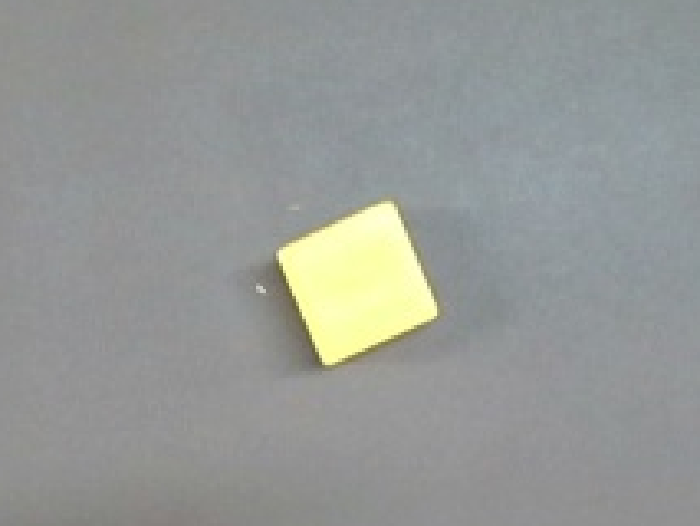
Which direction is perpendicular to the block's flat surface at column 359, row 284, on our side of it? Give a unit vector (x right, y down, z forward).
[0.03, -0.02, -1.00]
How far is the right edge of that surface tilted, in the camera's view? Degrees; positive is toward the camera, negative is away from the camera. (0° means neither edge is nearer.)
-2
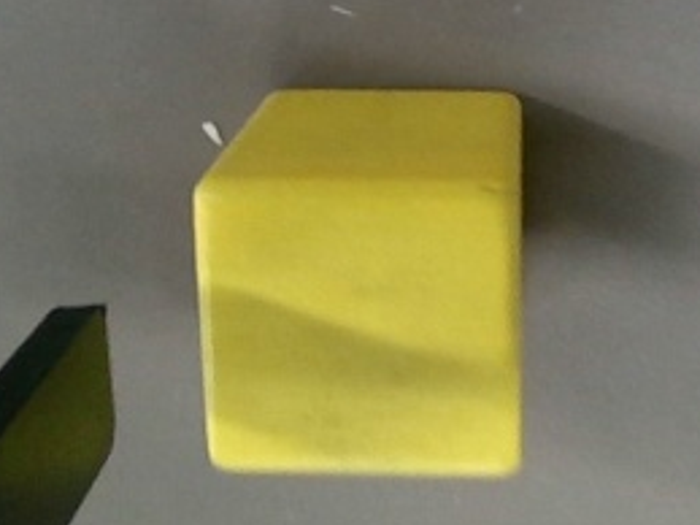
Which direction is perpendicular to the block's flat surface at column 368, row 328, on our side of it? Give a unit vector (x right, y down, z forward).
[-0.16, 0.42, -0.89]
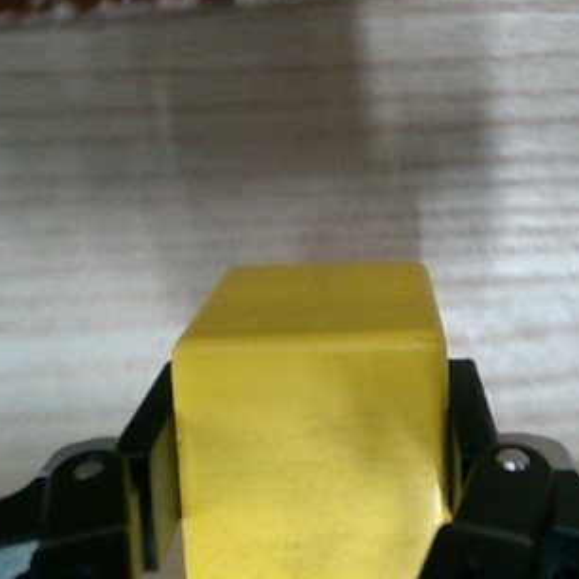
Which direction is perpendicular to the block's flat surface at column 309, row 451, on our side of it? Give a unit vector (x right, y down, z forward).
[-0.13, 0.22, -0.97]
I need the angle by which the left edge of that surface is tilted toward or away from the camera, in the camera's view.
6 degrees away
